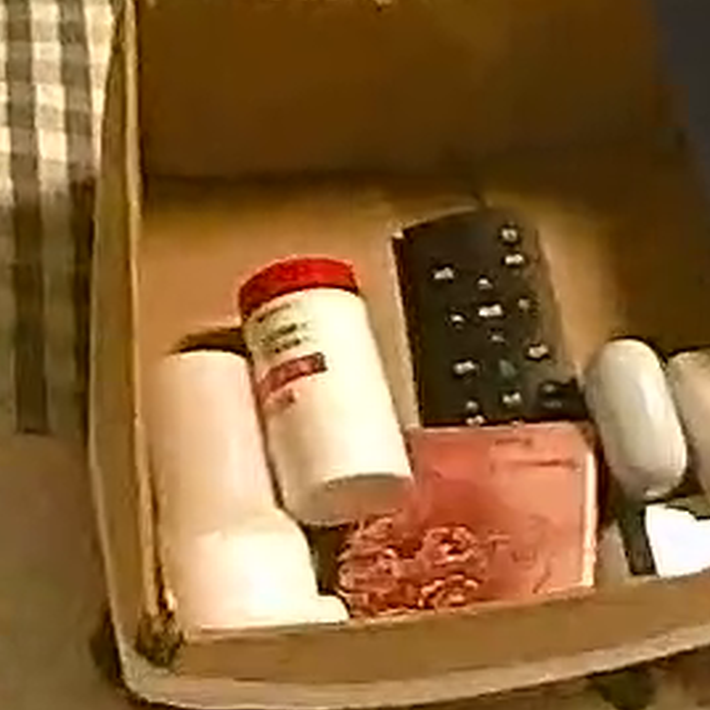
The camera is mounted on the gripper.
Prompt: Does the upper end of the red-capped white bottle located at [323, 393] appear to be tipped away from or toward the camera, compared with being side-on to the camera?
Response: away

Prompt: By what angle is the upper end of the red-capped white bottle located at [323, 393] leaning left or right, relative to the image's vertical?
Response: left by 15°

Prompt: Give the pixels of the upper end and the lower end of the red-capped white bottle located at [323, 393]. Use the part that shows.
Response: [288, 260] and [358, 526]

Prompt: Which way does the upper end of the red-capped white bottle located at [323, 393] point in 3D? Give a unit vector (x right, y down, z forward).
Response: [-0.23, -0.86, 0.46]

